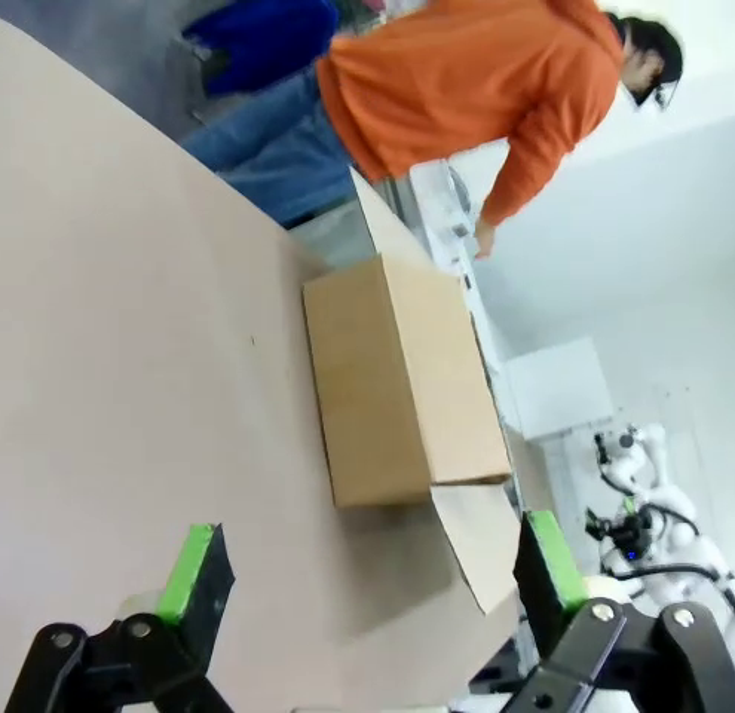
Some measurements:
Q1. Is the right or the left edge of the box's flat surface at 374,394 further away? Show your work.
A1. Normal (right, down, forward): [-0.46, -0.22, -0.86]
Result: left

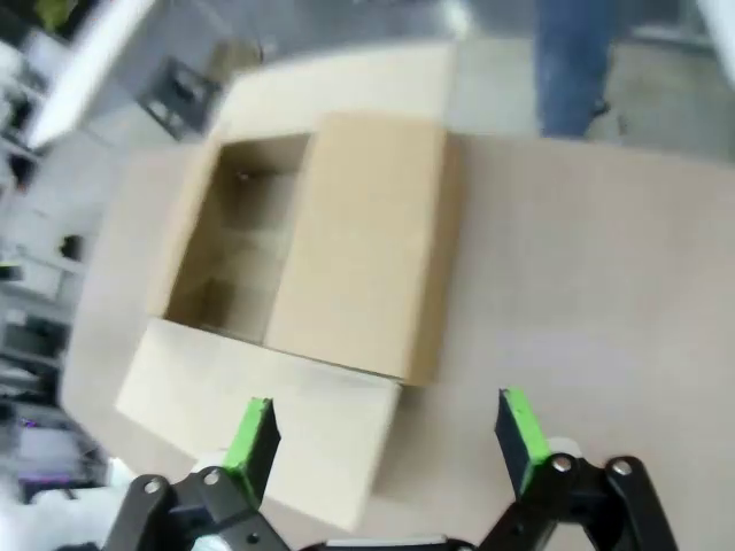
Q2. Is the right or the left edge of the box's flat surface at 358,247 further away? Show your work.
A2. Normal (right, down, forward): [-0.14, -0.24, -0.96]
Result: left

